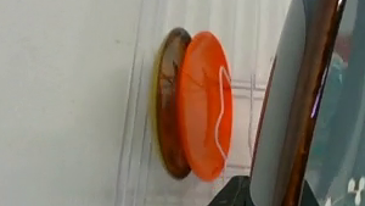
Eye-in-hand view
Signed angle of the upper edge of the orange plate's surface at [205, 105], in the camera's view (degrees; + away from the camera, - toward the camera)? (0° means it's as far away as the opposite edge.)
4
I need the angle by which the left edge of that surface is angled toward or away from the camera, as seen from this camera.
67 deg toward
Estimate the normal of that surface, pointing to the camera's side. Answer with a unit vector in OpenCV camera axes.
(0.90, -0.03, -0.44)
